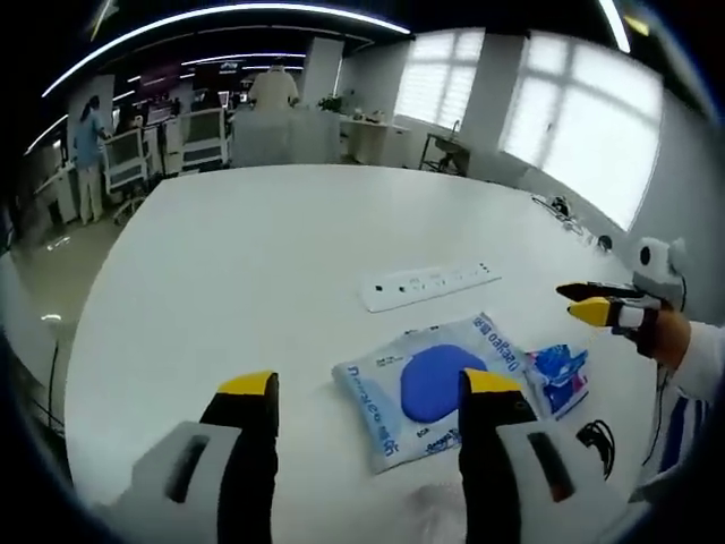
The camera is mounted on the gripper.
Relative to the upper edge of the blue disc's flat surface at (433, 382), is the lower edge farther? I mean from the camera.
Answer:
no
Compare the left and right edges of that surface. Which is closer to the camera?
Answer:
the left edge
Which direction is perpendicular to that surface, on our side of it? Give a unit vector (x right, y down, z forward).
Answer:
[0.20, -0.71, -0.68]
